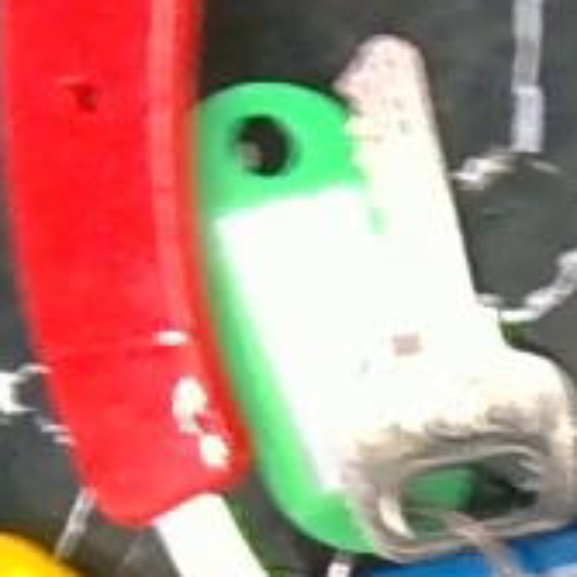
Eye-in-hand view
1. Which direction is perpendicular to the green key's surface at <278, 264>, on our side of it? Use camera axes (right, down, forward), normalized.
[0.00, -0.13, -0.99]
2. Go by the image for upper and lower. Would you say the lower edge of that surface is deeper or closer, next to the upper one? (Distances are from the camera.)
Closer.
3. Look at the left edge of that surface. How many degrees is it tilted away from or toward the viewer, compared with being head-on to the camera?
0°.
